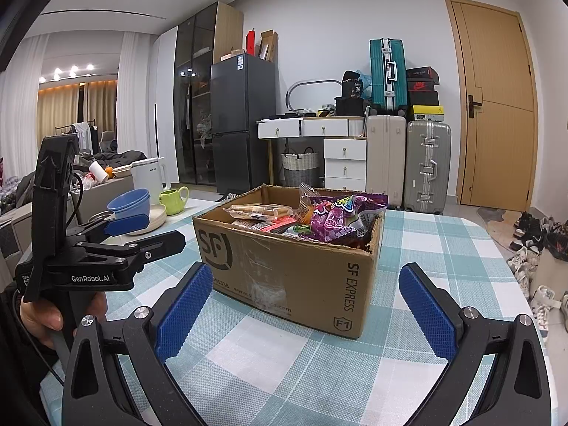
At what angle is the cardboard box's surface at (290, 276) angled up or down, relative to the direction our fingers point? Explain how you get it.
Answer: Normal (right, down, forward): (-0.48, 0.35, -0.80)
Fingers: (0.09, -0.31, 0.95)
Result: down by 5°
